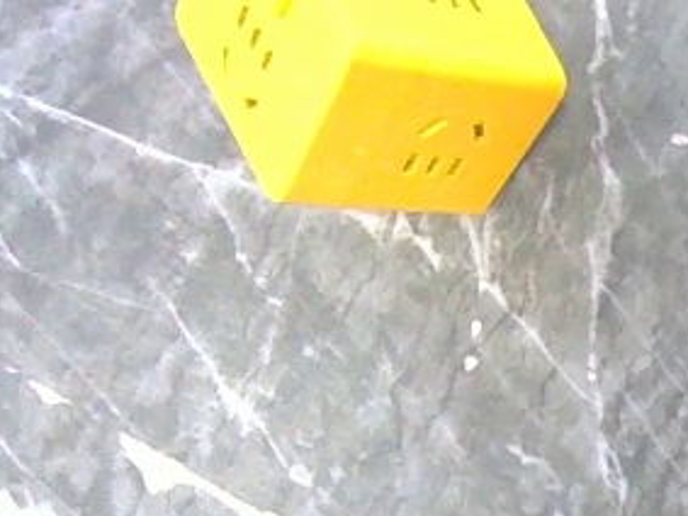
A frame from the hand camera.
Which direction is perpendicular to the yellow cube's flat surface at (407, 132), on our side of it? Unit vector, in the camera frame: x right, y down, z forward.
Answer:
[0.32, 0.79, -0.51]
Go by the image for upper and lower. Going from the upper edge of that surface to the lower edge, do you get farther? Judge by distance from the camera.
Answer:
Yep
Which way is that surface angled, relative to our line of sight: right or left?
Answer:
Right
